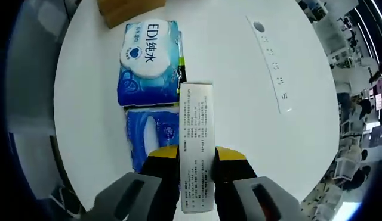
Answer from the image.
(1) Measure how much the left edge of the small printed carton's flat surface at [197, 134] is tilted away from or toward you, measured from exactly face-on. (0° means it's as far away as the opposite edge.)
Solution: 6 degrees toward
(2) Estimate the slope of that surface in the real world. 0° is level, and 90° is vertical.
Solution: 8 degrees
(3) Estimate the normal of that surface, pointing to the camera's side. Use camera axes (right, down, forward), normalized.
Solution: (0.06, -0.16, -0.99)
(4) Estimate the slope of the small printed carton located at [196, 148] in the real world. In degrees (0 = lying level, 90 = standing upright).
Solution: 5 degrees
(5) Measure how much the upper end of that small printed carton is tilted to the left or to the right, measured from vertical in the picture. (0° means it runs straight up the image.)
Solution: 0 degrees
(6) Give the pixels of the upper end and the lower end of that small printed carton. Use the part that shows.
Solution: [196, 82] and [196, 213]
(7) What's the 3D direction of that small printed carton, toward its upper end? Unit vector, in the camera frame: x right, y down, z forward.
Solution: (0.01, -0.99, 0.14)
